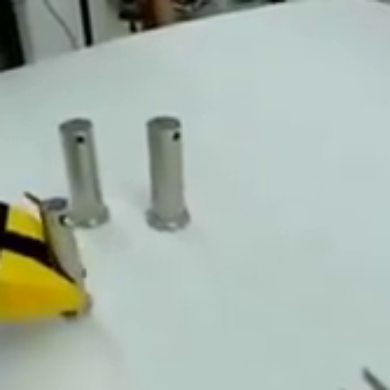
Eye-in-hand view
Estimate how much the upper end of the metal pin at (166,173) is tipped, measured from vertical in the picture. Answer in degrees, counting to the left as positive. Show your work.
Ends: upper (163,117); lower (168,230)
Result: 3
